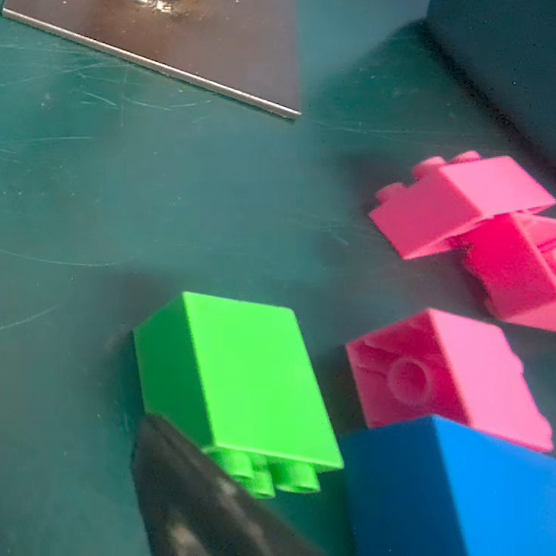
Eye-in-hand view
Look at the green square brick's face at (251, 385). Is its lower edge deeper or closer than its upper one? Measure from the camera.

Closer.

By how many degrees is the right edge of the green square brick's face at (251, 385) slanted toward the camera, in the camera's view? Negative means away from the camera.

-37

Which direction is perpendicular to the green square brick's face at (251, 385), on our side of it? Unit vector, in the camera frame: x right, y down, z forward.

[0.59, -0.41, -0.70]

